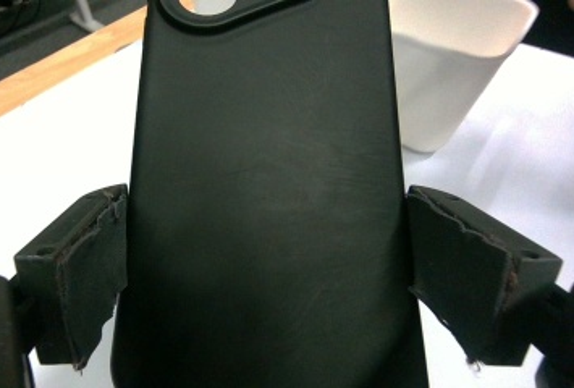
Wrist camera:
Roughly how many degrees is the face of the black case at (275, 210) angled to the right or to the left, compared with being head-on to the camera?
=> 3° to the right.
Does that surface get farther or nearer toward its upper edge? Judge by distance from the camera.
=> Farther.
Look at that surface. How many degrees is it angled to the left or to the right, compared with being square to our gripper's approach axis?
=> 4° to the left.
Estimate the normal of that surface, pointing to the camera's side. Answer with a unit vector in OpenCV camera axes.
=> [0.09, -0.19, -0.98]
